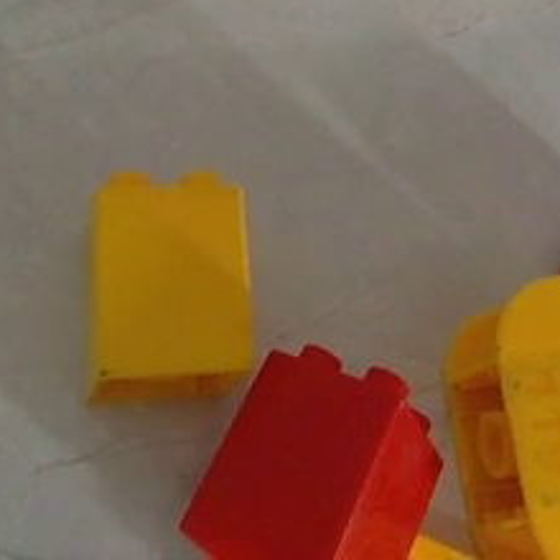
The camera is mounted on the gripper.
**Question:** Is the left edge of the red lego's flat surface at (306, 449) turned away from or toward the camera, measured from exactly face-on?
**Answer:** Away

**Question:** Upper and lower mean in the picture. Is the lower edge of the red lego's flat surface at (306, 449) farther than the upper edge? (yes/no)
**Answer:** No

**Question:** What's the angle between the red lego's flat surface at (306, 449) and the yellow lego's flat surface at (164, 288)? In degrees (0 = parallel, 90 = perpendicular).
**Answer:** 33°

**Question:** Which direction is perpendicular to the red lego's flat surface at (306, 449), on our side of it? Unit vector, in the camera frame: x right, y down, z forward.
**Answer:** (-0.27, -0.49, -0.83)

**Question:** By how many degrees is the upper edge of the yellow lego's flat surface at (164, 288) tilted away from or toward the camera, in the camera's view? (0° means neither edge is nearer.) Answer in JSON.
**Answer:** {"direction": "away", "degrees": 14}

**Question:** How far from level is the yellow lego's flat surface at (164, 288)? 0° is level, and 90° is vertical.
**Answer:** 0°

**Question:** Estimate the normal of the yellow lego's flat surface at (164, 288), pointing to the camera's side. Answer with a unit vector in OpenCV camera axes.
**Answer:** (0.23, -0.25, -0.94)

